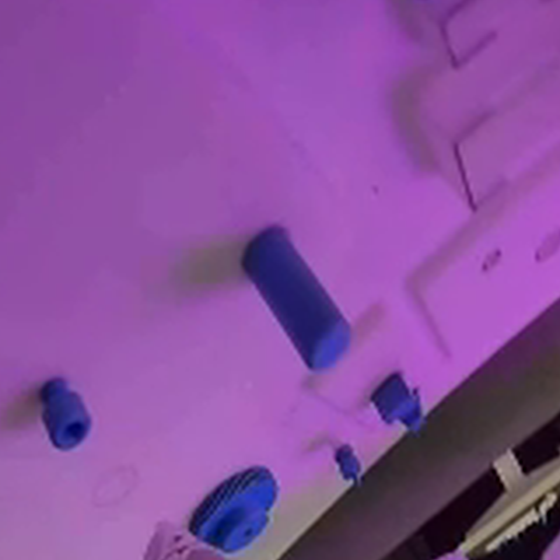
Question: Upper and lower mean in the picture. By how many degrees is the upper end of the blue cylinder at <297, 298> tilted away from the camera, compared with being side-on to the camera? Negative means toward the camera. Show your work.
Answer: Ends: upper <254, 238>; lower <337, 358>
Axis, lower to upper (right, down, forward): [-0.53, -0.63, 0.57]
Result: 33

